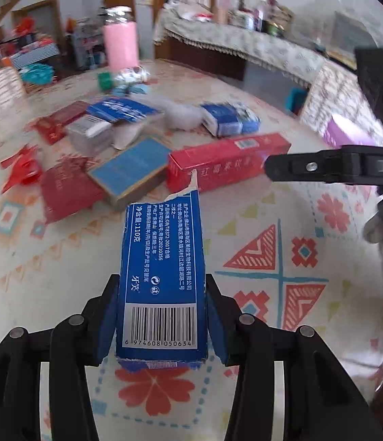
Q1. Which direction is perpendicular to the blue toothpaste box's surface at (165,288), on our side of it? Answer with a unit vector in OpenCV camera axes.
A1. [0.03, -0.55, -0.83]

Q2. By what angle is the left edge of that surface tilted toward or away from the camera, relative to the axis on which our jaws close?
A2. away from the camera by 6 deg

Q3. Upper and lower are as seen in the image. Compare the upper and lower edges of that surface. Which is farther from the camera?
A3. the upper edge

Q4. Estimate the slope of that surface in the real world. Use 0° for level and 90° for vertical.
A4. 4 deg

